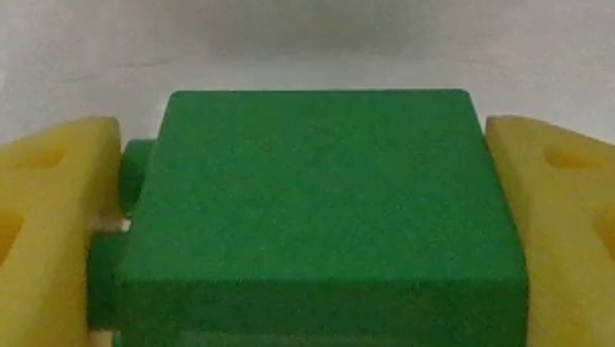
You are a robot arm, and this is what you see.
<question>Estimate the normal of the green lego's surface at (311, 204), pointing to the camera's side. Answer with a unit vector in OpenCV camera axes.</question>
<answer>x=-0.01, y=-0.75, z=-0.66</answer>
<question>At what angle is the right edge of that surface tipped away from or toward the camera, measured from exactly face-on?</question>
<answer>1° toward</answer>
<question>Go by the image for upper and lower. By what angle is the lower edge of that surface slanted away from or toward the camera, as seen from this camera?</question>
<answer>46° toward</answer>
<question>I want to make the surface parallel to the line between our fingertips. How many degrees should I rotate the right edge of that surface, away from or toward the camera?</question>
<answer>Turn it 1° away from the camera</answer>
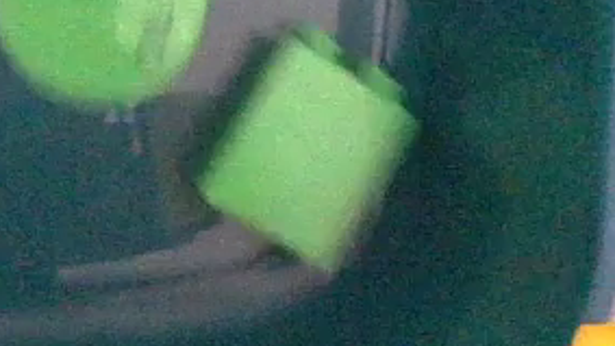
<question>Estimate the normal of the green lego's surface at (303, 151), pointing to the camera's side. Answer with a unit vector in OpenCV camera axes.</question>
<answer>x=0.28, y=0.16, z=-0.95</answer>
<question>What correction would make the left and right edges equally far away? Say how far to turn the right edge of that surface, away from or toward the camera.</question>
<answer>Turn it 16° toward the camera</answer>
